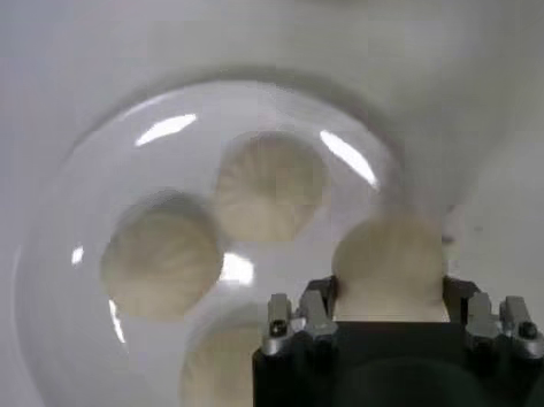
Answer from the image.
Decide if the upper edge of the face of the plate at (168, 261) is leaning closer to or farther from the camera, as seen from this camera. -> closer
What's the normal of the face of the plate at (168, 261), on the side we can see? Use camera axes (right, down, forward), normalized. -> x=-0.05, y=0.08, z=-1.00
